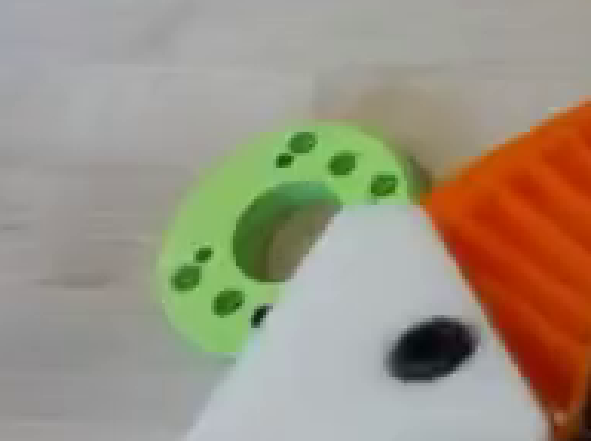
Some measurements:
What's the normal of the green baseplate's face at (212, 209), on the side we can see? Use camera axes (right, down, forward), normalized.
(-0.45, -0.38, -0.81)

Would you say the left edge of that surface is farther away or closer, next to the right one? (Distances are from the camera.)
farther away

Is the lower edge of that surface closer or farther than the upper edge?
closer

